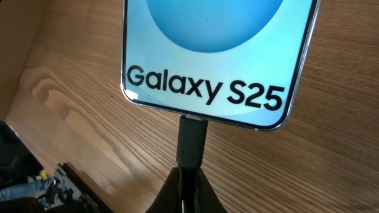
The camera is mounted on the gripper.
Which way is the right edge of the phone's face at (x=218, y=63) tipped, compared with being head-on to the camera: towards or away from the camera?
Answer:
Towards.
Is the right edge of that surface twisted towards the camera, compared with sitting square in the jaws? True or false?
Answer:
True.
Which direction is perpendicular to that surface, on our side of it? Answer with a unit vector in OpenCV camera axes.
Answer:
x=-0.29, y=0.18, z=-0.94
